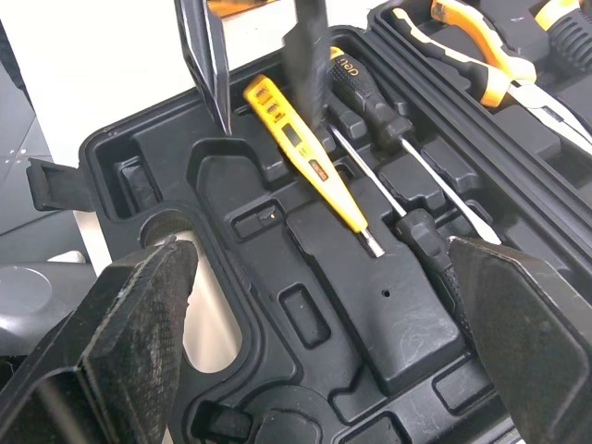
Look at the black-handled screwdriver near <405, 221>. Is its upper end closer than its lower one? No.
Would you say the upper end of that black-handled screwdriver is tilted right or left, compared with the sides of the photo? Left.
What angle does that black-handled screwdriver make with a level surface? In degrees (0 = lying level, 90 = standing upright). 3°.
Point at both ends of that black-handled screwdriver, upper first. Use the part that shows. <334, 121> and <483, 331>
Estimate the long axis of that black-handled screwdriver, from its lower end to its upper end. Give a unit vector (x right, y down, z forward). [-0.40, -0.77, 0.50]
